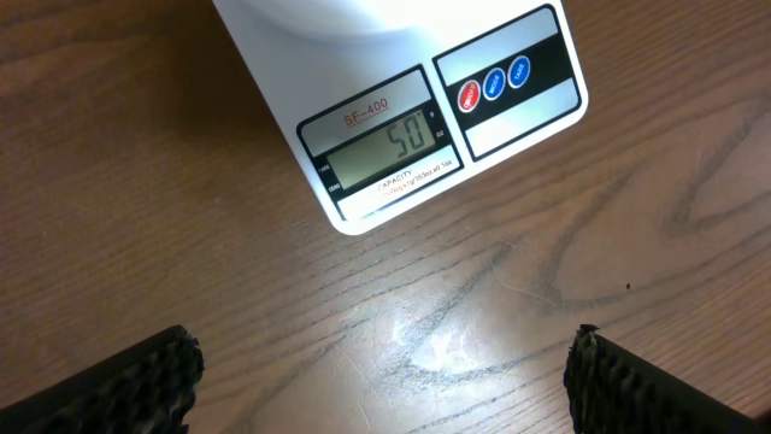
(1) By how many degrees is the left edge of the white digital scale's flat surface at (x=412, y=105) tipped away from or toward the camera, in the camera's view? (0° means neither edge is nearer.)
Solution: 14° toward the camera
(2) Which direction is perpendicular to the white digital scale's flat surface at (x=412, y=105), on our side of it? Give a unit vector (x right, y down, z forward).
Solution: (0.18, 0.21, -0.96)
